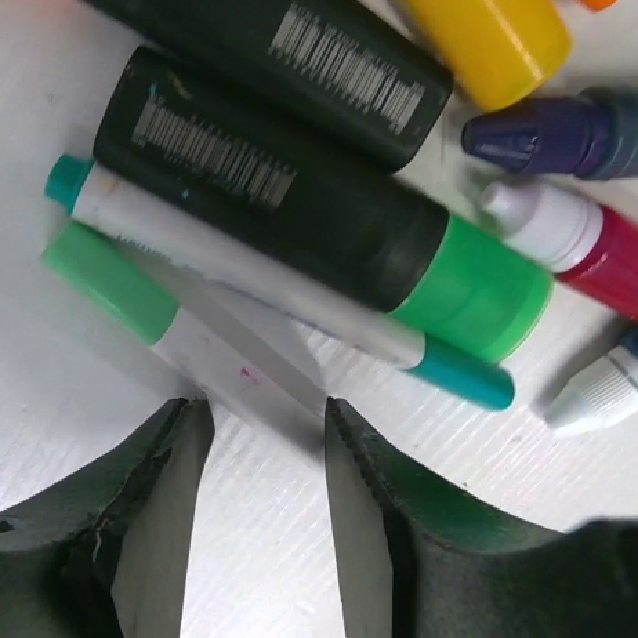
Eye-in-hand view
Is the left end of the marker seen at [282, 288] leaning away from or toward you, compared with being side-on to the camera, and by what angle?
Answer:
17° toward
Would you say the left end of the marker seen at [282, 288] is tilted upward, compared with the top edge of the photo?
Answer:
yep
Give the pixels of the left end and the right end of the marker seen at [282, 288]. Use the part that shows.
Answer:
[51, 174] and [511, 402]
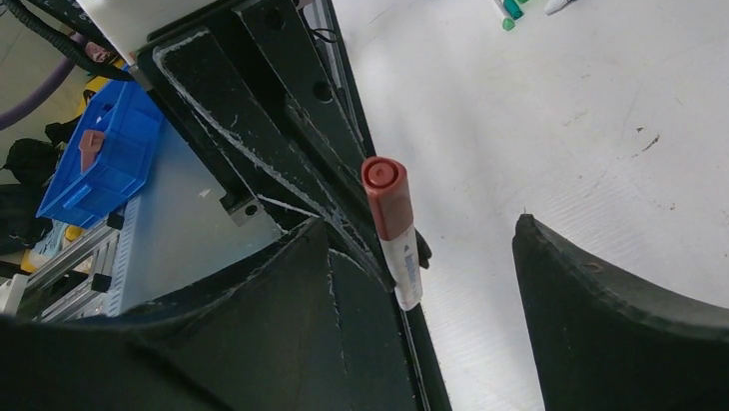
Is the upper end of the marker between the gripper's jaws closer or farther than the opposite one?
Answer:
closer
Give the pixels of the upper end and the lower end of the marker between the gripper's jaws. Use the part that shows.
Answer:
[379, 155] and [414, 309]
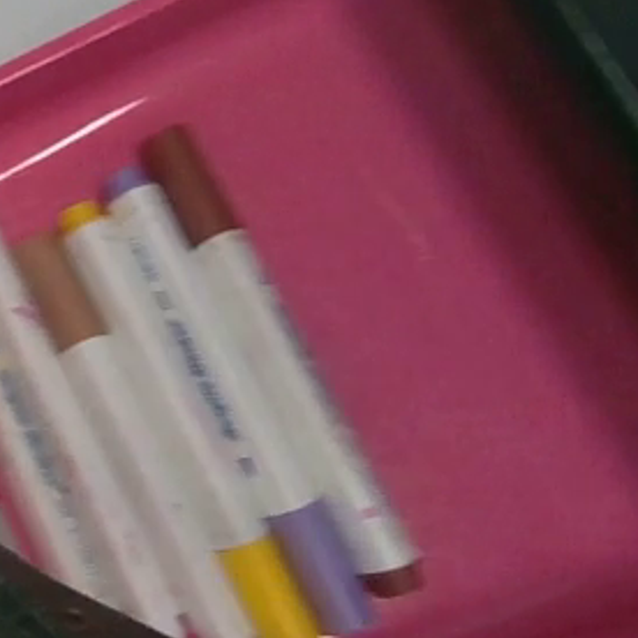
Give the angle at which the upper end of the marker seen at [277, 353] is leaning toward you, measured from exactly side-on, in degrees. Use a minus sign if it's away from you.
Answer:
-3
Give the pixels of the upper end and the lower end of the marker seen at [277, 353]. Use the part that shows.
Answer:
[158, 134] and [406, 593]
